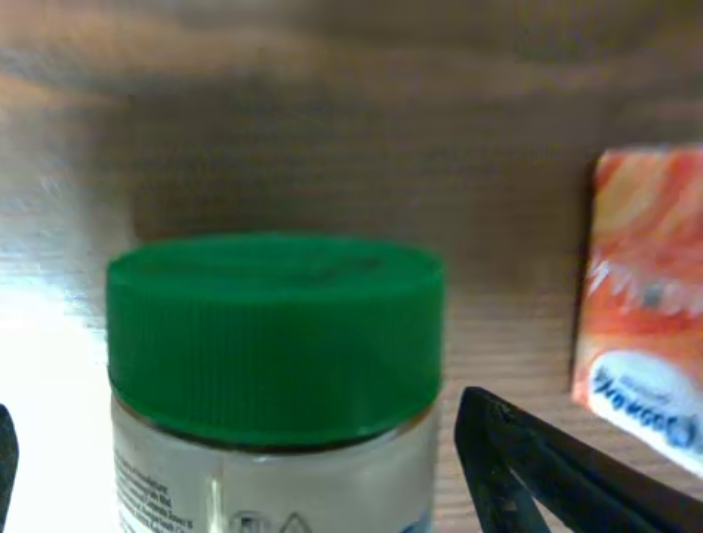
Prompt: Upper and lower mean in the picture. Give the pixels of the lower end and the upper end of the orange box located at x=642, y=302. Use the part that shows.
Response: x=643, y=462 and x=643, y=148

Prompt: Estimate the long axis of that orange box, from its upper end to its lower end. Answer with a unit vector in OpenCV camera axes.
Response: [0.02, 1.00, 0.06]

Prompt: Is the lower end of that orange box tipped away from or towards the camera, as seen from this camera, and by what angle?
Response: 7 degrees away.

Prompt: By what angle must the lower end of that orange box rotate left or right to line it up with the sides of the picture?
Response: 0 degrees.

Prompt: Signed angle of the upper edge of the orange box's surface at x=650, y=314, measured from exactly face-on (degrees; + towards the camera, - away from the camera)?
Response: 6

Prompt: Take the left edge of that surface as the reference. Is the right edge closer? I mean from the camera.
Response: Yep.

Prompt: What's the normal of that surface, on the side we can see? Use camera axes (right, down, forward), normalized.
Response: [-0.95, 0.04, -0.30]

